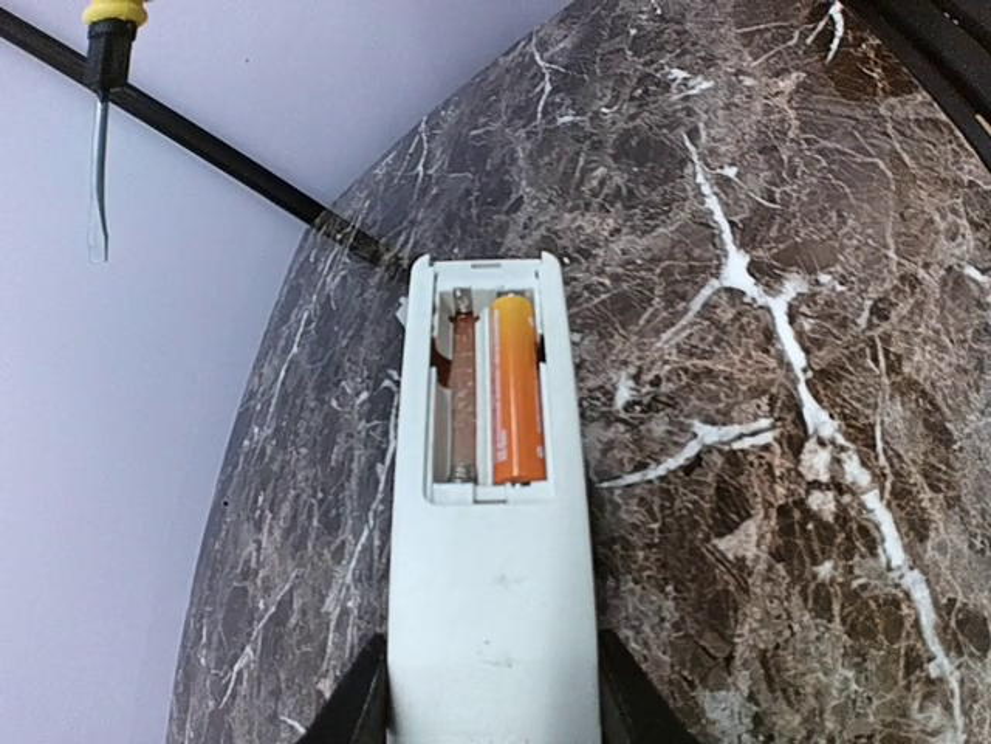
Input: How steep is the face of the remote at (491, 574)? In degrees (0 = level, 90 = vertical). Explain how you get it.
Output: Normal (right, down, forward): [-0.03, -0.55, -0.84]
Up: [-0.69, -0.42, -0.60]
Result: 42°.
